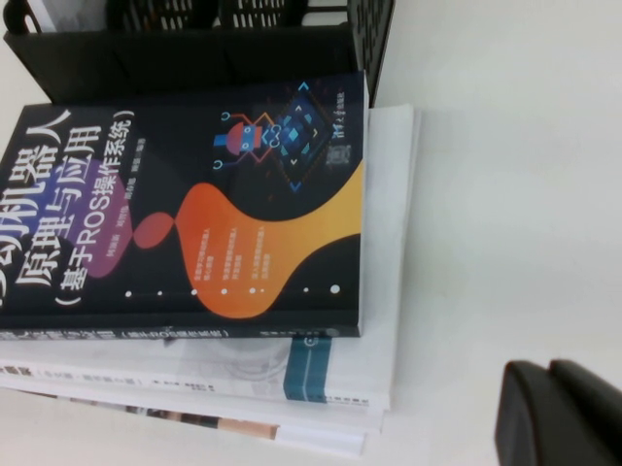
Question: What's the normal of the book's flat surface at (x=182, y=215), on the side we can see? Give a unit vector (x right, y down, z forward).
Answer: (-0.19, -0.54, -0.82)

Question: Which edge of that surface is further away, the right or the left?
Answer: left

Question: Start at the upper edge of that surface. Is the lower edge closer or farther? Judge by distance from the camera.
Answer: closer

